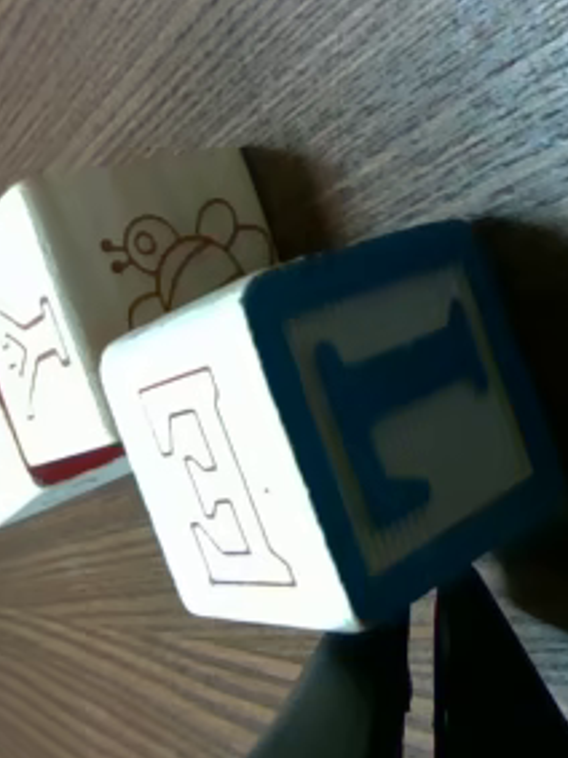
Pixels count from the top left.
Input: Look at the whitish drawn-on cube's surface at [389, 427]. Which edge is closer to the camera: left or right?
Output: left
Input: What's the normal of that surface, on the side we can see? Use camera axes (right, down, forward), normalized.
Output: [0.47, -0.12, -0.88]
